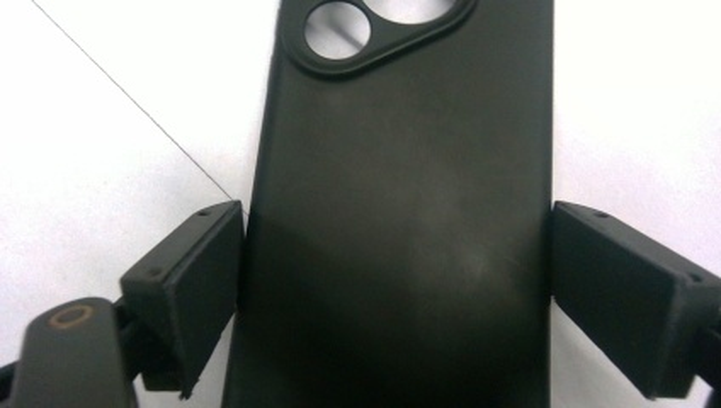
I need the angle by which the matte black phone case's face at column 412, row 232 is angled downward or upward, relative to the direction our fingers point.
27 degrees up
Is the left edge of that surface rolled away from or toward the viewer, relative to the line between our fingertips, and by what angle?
1 degree away
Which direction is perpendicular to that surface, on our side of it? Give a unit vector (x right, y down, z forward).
[-0.01, -0.15, -0.99]
